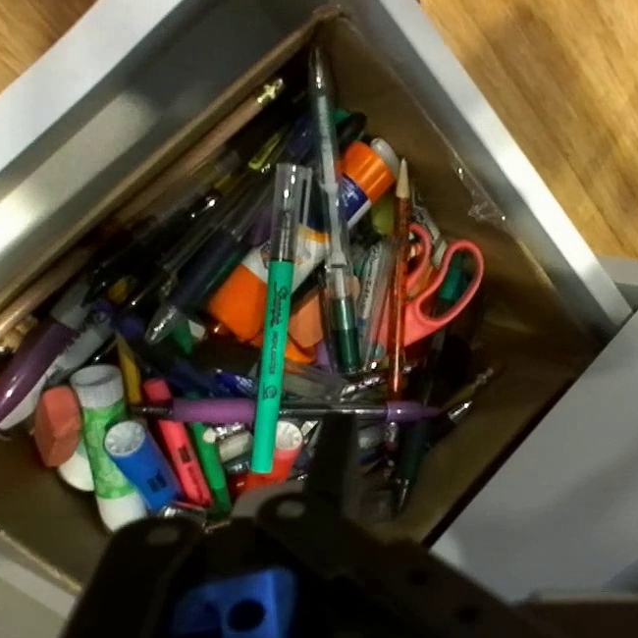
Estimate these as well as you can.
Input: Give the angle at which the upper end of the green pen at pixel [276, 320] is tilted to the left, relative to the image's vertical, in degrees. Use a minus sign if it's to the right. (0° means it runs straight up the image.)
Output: -6
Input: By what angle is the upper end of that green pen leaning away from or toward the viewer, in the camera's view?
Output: 0°
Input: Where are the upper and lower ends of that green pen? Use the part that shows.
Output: [291, 164] and [261, 473]
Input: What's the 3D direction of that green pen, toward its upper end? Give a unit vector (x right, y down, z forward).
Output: (0.10, -0.99, 0.00)
